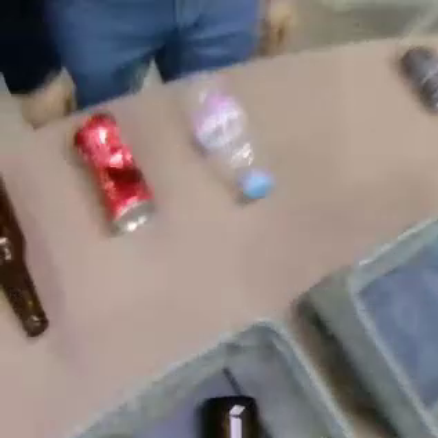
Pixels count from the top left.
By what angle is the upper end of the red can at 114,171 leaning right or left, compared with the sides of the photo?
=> left by 25 deg
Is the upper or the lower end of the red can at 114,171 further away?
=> the upper end
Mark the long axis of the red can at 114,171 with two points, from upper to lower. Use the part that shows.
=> 90,116 and 141,225
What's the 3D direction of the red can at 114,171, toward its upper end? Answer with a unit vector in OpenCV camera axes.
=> (-0.49, -0.83, 0.27)
